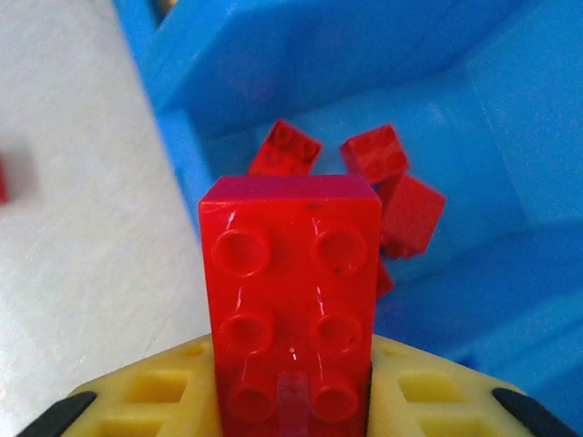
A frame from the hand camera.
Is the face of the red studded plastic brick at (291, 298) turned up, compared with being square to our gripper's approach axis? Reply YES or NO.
YES
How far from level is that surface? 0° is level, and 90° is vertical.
22°.
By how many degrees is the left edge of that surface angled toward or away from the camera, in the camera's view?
Toward the camera by 1°.
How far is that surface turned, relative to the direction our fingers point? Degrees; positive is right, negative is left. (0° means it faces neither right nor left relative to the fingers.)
1
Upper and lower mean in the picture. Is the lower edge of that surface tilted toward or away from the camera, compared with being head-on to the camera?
Away from the camera.
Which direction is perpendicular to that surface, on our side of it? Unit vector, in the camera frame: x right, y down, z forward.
(0.02, 0.22, -0.98)
